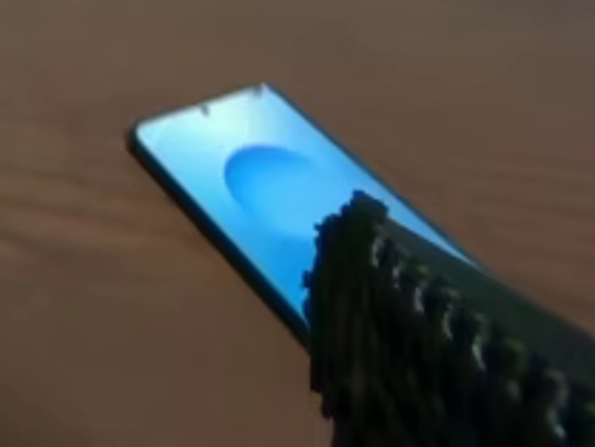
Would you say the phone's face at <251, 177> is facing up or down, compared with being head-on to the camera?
up
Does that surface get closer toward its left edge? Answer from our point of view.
yes
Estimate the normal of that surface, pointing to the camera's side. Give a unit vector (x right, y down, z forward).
[0.29, -0.68, -0.67]
